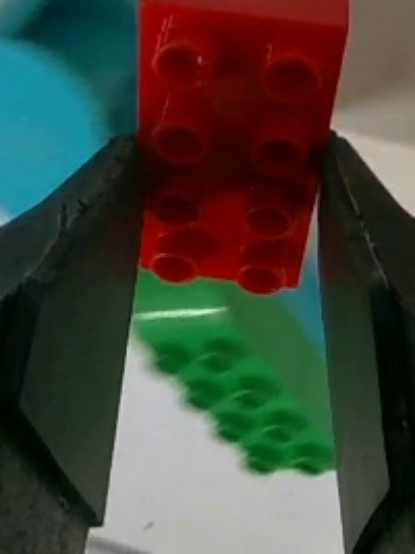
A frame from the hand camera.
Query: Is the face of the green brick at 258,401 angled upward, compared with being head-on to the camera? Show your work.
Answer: Normal (right, down, forward): [-0.24, 0.77, -0.60]
Result: No
